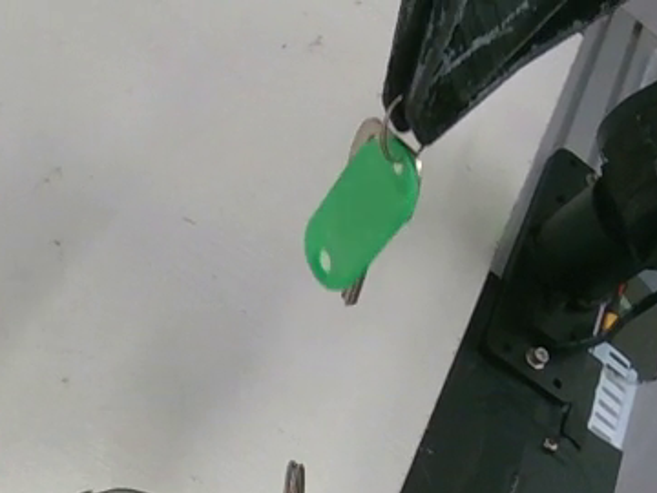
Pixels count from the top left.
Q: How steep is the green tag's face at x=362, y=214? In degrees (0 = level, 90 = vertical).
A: 79°
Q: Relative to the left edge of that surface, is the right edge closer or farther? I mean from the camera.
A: closer
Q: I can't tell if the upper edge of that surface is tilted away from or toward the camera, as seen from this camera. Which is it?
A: toward
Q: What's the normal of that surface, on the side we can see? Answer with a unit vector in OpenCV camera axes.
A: [-0.57, 0.27, -0.78]
